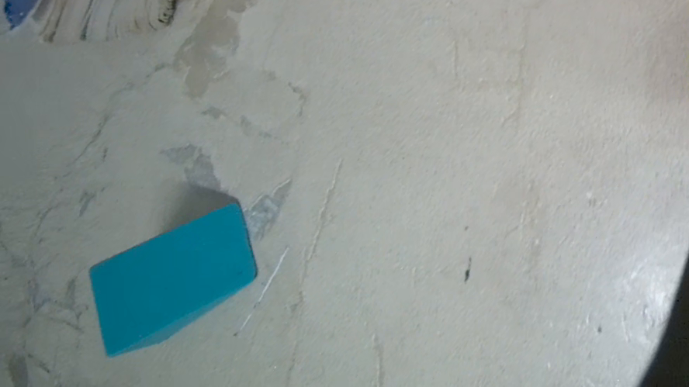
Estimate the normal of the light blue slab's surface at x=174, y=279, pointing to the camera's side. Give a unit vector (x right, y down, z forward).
[-0.15, -0.09, -0.98]
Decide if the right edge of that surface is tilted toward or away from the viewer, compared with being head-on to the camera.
Toward
